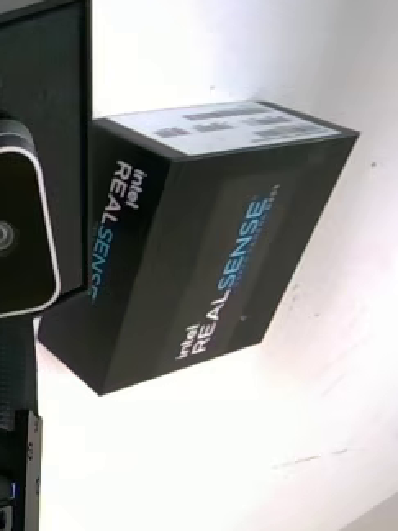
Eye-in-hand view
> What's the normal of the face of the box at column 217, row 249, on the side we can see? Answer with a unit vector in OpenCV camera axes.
(0.70, 0.48, -0.52)
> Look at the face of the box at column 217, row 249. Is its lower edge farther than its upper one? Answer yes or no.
Yes.
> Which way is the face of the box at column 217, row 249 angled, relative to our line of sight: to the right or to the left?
Right.
